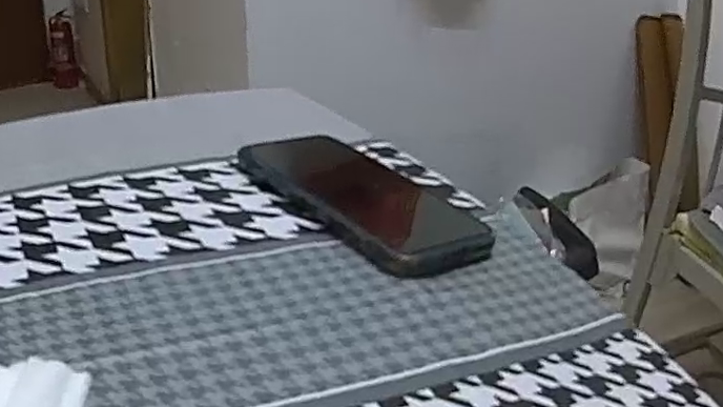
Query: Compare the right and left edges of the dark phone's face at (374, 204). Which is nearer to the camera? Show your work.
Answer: Normal (right, down, forward): [0.10, -0.90, -0.42]
Result: left
